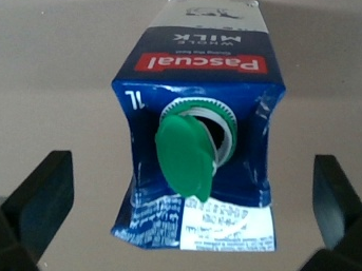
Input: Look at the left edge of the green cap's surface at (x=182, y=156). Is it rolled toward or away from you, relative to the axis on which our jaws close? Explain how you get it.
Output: Normal (right, down, forward): [-0.63, 0.29, -0.73]
Line between the fingertips: [1.00, -0.01, -0.10]
Result: away
